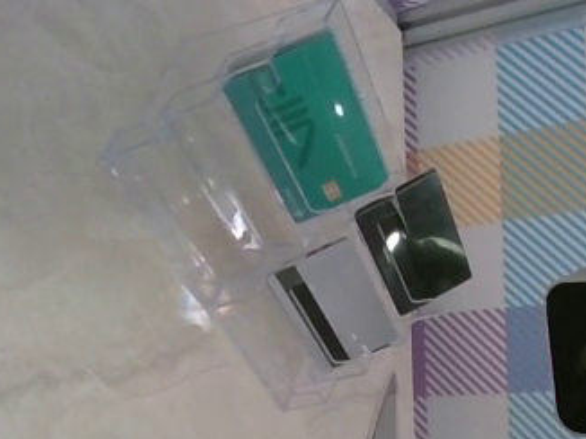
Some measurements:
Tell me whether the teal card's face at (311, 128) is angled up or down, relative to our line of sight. Down
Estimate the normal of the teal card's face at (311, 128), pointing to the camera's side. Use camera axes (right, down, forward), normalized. (0.10, 0.52, -0.85)
